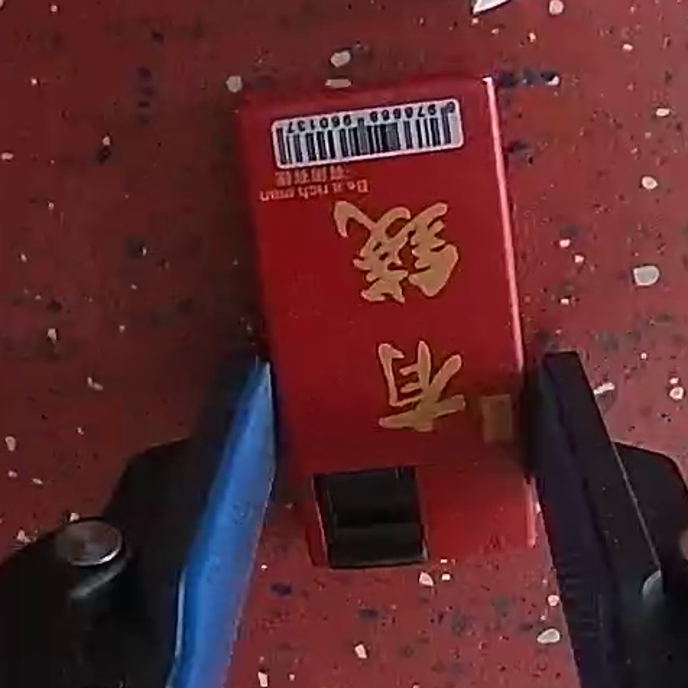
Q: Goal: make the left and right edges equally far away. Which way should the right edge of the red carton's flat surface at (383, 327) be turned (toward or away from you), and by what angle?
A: Turn it 1° away from me
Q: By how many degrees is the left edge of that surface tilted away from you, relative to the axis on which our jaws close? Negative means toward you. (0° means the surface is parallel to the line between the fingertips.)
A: 0
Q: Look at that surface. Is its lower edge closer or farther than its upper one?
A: Farther
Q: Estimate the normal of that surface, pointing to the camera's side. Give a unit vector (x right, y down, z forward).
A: (-0.06, 0.32, -0.94)
